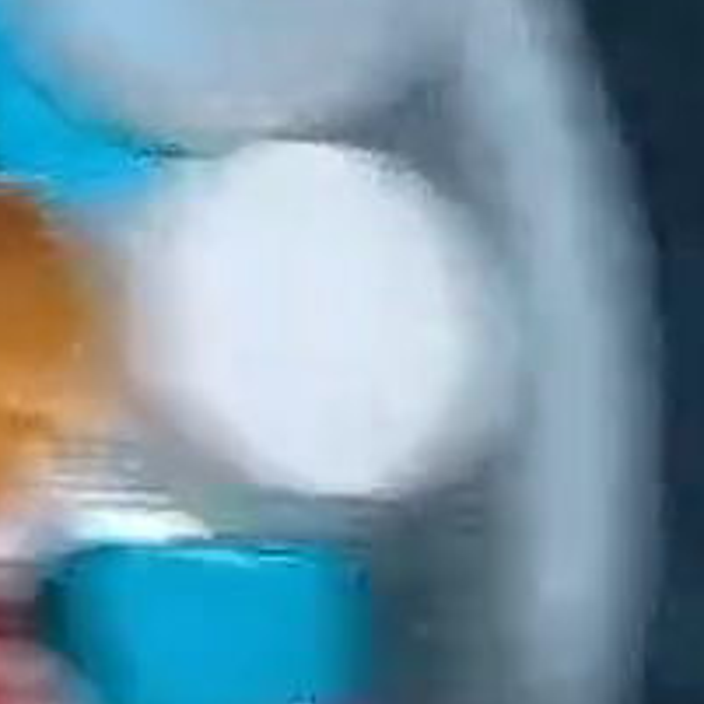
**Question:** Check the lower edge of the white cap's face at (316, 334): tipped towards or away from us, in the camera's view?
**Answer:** towards

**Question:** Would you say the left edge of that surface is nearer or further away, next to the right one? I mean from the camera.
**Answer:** nearer

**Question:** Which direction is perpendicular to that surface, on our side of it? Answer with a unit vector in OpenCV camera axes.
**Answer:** [0.51, -0.29, -0.81]

